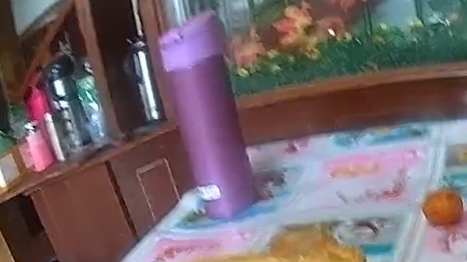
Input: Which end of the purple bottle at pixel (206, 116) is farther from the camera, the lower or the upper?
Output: lower
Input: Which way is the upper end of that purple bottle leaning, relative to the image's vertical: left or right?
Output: left
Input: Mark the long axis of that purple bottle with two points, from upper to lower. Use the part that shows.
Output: (187, 17) and (232, 216)
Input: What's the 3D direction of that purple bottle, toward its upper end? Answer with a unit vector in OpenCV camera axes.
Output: x=-0.26, y=-0.95, z=-0.18
